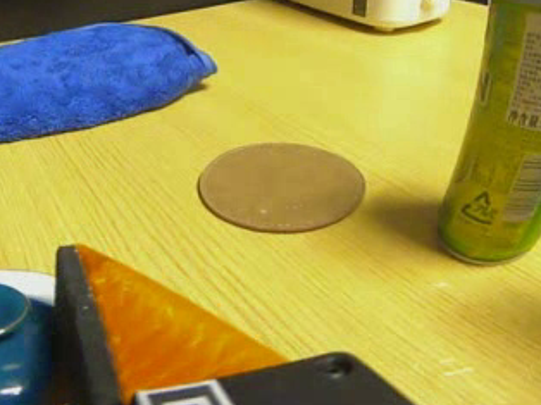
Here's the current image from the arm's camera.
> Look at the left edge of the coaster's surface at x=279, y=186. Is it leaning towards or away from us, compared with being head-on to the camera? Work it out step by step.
Normal (right, down, forward): x=0.10, y=-0.80, z=-0.59
Result: towards
